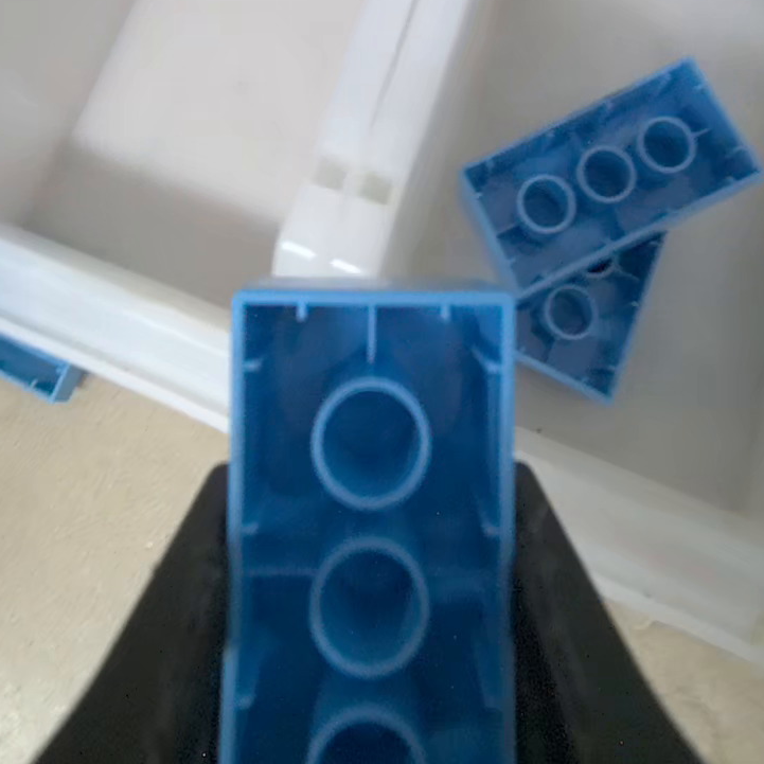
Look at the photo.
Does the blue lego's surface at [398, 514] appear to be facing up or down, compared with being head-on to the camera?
Down.

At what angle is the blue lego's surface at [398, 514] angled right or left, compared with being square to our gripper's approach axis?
Right by 3°.

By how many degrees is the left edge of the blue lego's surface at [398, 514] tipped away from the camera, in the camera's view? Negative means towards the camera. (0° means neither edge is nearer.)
-5

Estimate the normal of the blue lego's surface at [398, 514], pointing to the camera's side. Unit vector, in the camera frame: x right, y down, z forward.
(0.07, 0.14, -0.99)

